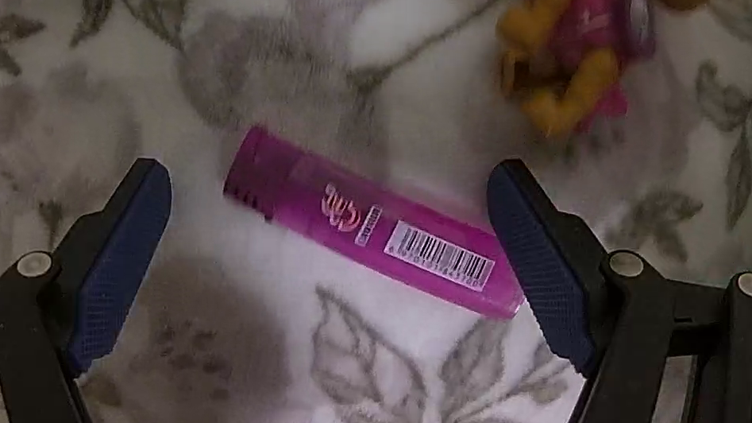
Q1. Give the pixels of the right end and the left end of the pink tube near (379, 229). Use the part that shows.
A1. (527, 294) and (234, 153)

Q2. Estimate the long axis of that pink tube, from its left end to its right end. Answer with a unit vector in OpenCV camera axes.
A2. x=0.88, y=0.45, z=0.13

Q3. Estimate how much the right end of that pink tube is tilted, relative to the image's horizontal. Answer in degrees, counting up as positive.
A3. -26

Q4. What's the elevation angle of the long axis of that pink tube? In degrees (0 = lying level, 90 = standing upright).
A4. 4°

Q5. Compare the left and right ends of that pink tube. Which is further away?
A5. the right end

